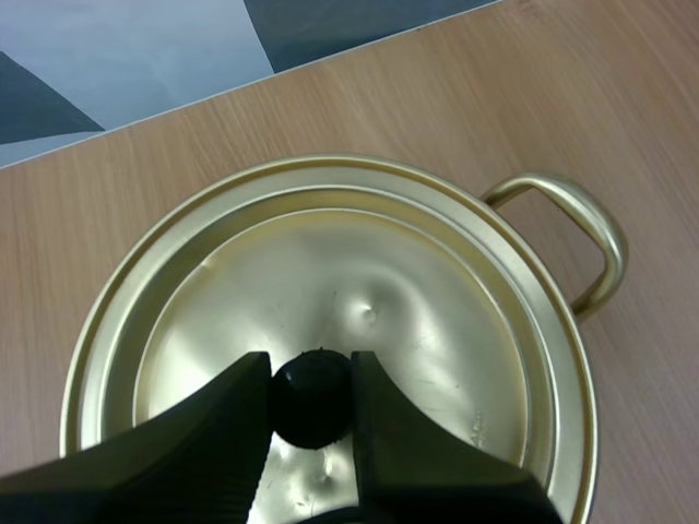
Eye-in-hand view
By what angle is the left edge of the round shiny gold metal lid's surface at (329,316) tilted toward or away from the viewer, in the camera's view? 7° away
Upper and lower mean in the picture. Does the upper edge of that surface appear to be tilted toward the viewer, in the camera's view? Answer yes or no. no
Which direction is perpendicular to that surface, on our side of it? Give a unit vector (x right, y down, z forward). x=-0.07, y=-0.27, z=-0.96
